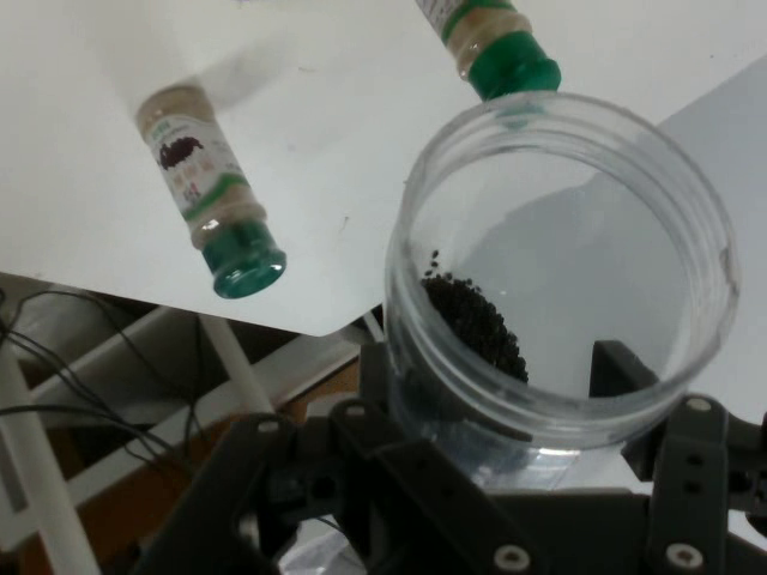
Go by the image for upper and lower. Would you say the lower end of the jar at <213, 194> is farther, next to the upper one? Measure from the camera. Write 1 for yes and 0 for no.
0
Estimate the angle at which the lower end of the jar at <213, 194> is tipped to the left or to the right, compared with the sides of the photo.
25 degrees right
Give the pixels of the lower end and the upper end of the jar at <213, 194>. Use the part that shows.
<258, 291> and <164, 90>
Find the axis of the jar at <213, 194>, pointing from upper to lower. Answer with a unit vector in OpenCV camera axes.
x=0.44, y=0.85, z=-0.28
